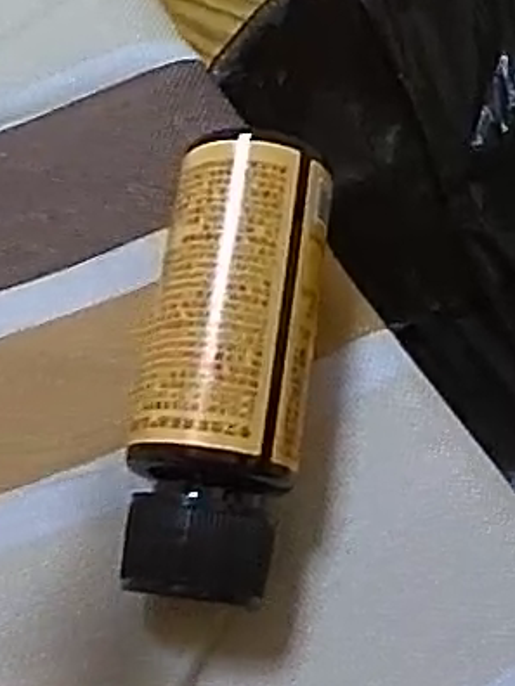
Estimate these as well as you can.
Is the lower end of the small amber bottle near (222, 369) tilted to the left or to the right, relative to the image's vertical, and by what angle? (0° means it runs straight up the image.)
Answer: 7° left
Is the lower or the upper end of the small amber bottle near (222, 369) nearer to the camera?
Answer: lower
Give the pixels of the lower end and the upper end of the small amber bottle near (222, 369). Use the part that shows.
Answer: (194, 603) and (249, 131)
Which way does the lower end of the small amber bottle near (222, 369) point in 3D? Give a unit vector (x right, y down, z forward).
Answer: [-0.10, 0.96, -0.25]
